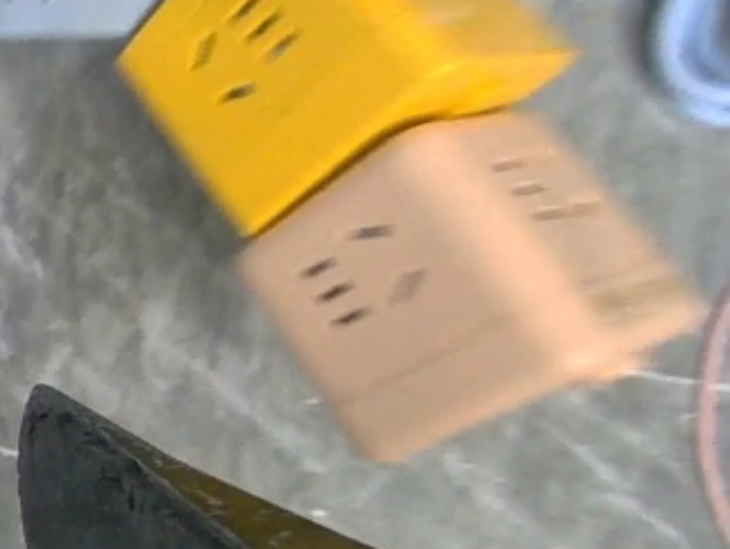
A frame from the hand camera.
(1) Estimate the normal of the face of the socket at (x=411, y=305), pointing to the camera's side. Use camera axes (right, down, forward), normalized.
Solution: x=-0.44, y=0.14, z=-0.89
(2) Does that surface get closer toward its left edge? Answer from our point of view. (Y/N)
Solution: N
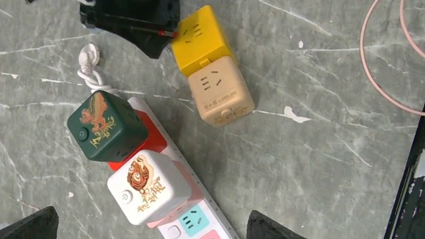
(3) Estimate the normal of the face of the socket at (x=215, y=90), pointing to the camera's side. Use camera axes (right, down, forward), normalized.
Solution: x=-0.30, y=-0.23, z=-0.93
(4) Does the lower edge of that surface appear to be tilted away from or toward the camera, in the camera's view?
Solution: Toward.
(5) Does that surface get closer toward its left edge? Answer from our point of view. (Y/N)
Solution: N
